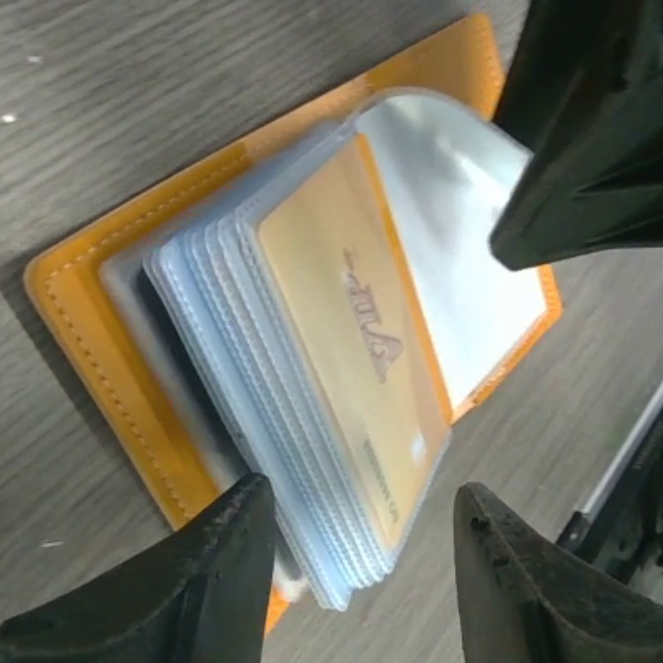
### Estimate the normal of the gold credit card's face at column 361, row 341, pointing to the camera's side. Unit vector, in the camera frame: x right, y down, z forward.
[0.84, -0.09, -0.53]

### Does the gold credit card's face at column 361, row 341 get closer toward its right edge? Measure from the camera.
nope

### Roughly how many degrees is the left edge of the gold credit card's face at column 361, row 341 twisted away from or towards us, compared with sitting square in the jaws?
61 deg towards us

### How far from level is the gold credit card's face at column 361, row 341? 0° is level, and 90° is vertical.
18 deg

